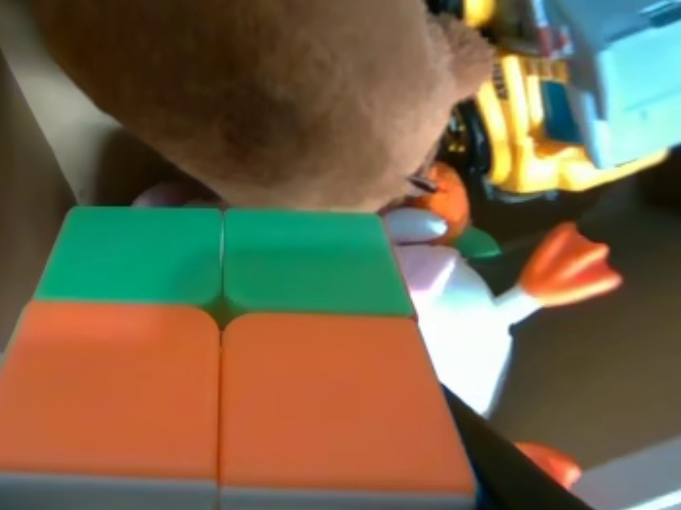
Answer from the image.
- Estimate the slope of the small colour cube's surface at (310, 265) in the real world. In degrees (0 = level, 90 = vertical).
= 75°
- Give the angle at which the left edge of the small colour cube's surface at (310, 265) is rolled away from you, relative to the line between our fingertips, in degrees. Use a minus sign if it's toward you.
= -2
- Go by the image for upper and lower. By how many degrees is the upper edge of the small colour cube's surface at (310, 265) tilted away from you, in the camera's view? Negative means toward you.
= 51
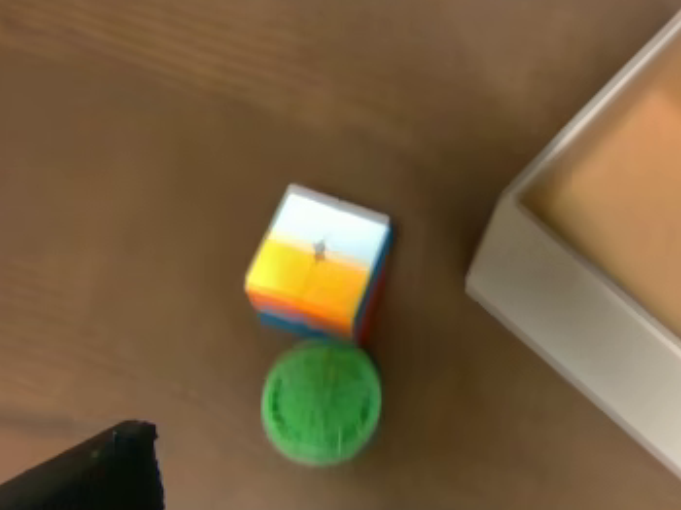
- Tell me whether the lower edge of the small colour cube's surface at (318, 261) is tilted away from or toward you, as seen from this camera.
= Toward me
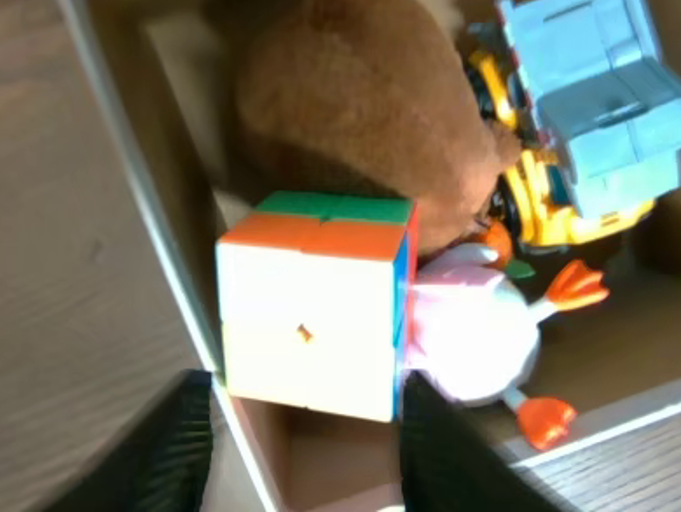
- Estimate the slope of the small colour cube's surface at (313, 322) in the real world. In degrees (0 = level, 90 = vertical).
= 17°
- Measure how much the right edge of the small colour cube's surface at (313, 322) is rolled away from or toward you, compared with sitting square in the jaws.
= Toward me by 14°
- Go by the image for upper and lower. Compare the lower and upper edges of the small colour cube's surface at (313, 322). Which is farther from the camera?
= The lower edge
